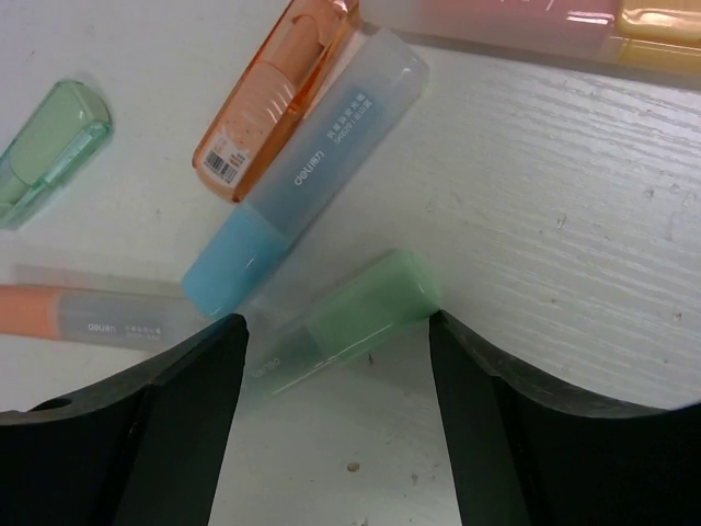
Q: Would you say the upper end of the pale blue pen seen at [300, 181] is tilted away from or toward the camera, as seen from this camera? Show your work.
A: Ends: upper [407, 46]; lower [199, 310]
Axis, lower to upper (right, down, forward): x=0.64, y=-0.73, z=-0.23
Result: Toward.
